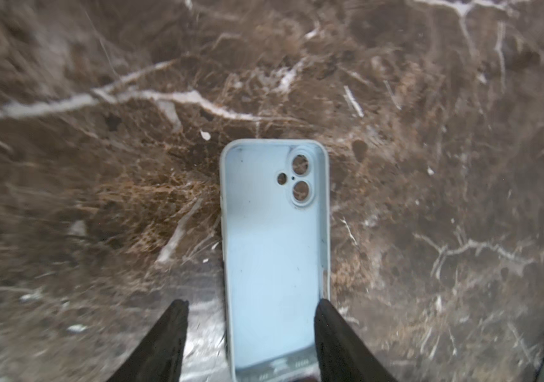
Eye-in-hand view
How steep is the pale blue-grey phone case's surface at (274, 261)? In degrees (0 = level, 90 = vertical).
1°
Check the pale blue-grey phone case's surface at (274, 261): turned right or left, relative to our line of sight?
right
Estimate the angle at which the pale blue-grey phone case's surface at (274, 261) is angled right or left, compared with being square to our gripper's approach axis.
19° right
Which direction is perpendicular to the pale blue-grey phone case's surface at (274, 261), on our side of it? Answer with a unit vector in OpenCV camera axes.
[0.41, 0.04, -0.91]
